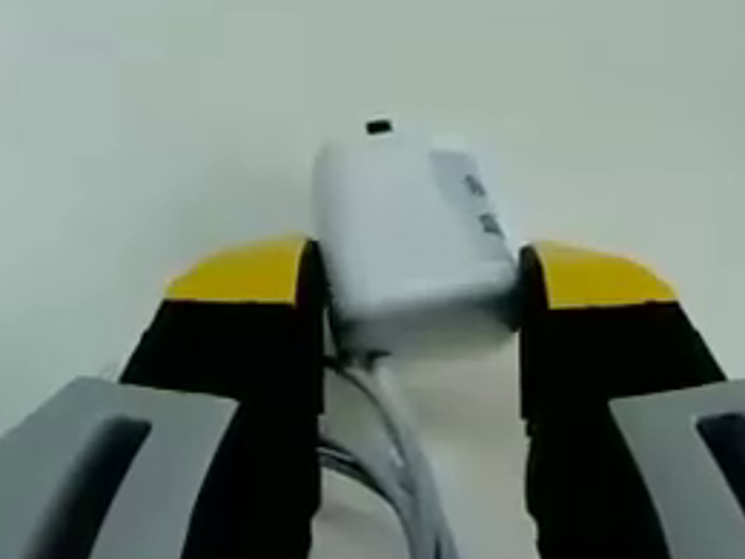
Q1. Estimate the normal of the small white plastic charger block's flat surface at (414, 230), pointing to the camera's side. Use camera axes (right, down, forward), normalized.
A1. [-0.06, -0.64, -0.77]

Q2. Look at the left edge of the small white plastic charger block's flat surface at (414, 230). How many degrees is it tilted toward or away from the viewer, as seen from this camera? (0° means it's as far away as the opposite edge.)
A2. Away from the viewer by 1°

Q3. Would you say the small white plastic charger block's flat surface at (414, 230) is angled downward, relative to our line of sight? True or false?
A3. False

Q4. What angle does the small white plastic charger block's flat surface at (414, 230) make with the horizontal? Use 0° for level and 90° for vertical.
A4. 10°

